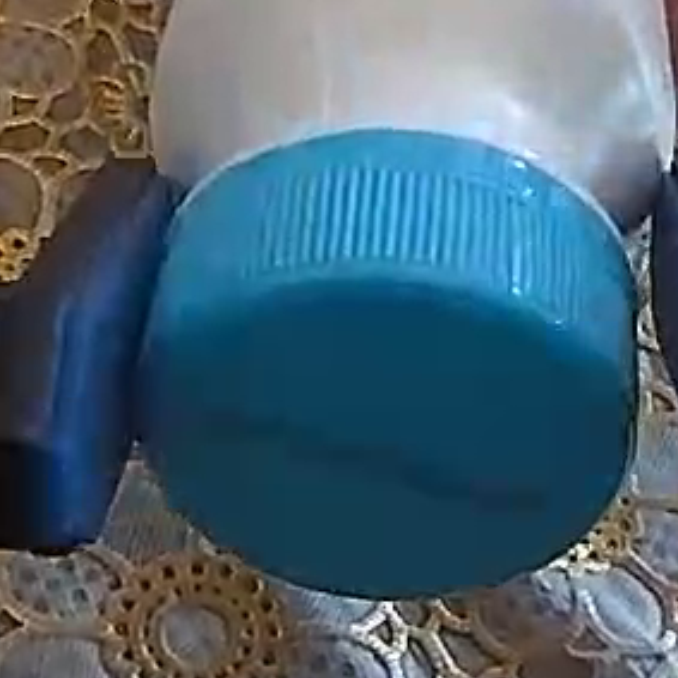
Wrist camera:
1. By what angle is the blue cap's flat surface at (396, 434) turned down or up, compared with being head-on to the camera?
41 deg down
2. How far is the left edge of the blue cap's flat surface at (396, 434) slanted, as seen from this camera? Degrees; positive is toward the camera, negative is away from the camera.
-2
